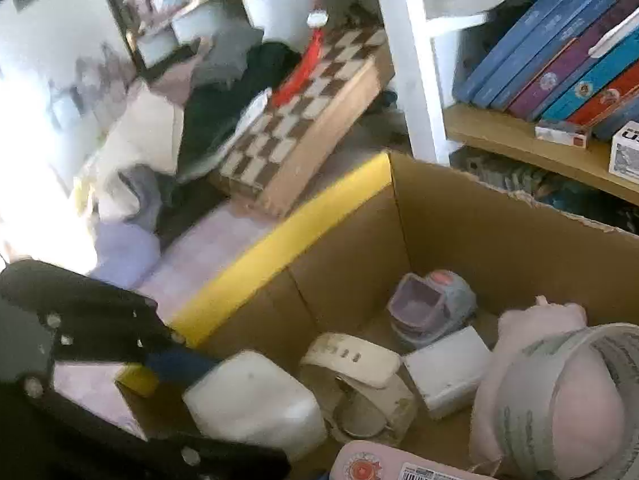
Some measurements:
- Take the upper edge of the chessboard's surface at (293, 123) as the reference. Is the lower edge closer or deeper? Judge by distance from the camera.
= Closer
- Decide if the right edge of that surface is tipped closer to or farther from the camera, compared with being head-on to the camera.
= Closer to the camera
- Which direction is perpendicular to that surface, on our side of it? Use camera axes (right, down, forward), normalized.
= x=-0.61, y=-0.44, z=-0.66
